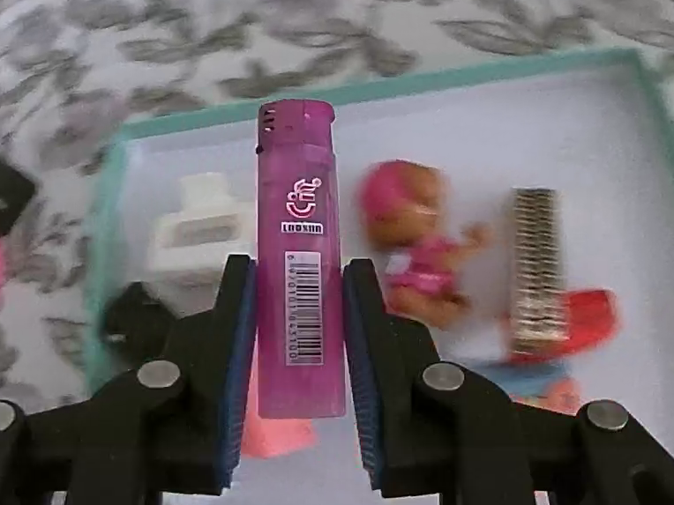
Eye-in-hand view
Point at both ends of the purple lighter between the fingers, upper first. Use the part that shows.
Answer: column 297, row 98 and column 303, row 417
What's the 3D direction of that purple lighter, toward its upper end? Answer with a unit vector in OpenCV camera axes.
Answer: (-0.04, -0.99, 0.17)
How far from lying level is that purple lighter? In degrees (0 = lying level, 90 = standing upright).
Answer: 8°.
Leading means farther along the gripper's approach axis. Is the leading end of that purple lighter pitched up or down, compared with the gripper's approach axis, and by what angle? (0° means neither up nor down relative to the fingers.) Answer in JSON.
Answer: {"direction": "up", "degrees": 52}
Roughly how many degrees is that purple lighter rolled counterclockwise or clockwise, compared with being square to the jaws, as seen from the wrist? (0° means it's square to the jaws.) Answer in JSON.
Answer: {"direction": "counterclockwise", "degrees": 1}
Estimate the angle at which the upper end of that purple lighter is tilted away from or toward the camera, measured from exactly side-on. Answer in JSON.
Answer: {"direction": "away", "degrees": 10}
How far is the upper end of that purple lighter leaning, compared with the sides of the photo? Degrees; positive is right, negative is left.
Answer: -1
